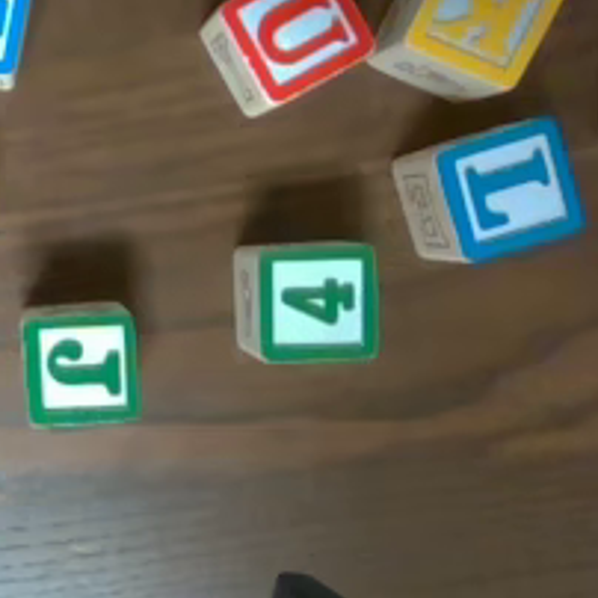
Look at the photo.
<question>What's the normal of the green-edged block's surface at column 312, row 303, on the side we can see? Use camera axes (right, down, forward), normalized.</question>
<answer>[0.25, 0.06, -0.97]</answer>
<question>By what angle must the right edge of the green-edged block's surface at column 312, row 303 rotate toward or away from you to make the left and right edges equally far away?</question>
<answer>Turn it toward me by 15°.</answer>
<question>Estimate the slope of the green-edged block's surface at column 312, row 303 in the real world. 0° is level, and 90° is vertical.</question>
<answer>1°.</answer>
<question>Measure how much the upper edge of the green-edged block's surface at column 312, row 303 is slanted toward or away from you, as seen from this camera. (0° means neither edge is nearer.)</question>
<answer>Toward me by 4°.</answer>
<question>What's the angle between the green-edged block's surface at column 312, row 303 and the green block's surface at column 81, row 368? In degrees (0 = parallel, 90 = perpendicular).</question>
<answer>1°.</answer>
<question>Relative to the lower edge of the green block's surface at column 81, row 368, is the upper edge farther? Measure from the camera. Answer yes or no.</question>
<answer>No.</answer>
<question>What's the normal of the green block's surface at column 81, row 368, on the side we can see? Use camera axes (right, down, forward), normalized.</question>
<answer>[0.26, 0.07, -0.96]</answer>
